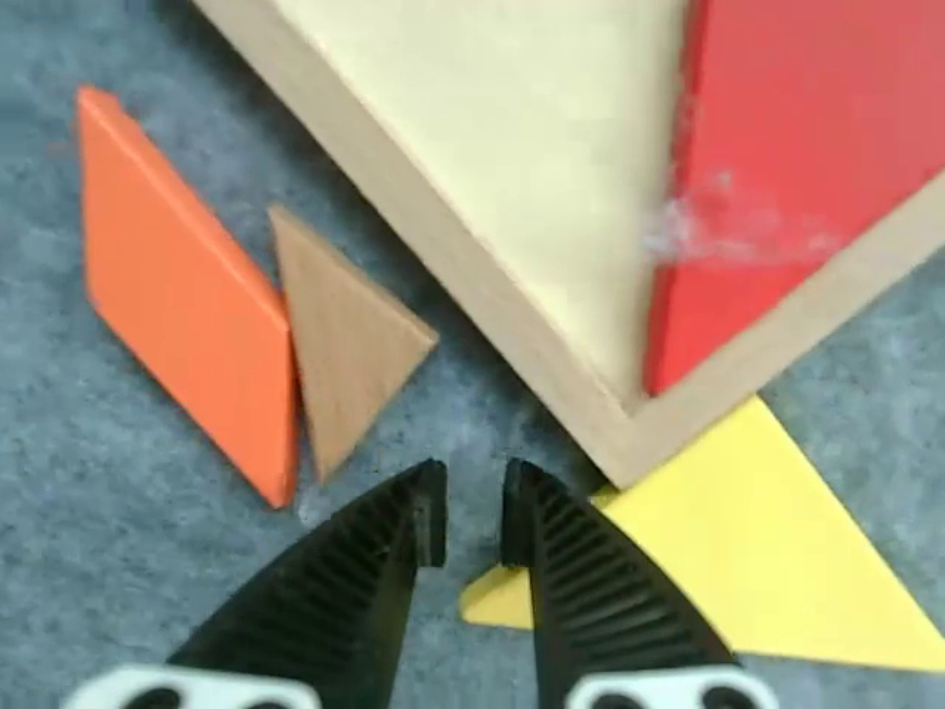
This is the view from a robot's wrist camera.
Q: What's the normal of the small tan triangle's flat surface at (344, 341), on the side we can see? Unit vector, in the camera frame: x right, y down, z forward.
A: (-0.07, 0.21, -0.98)
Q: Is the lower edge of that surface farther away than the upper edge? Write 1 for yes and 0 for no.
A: 1
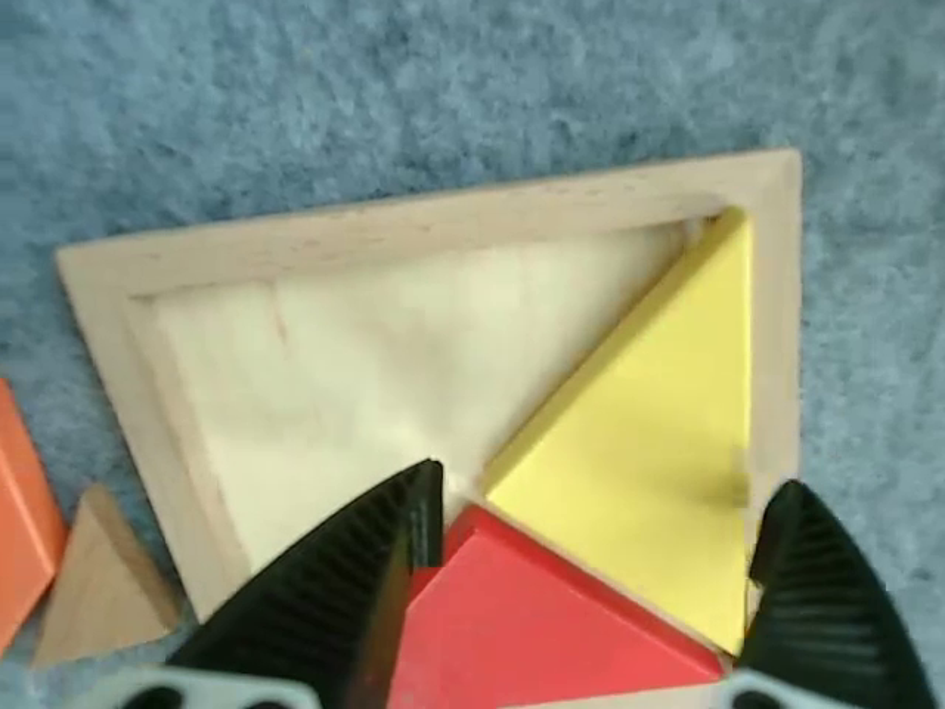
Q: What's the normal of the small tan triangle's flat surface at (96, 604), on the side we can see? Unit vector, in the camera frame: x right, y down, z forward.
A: (0.02, 0.33, -0.94)
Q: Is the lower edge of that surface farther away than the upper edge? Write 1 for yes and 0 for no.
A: 1
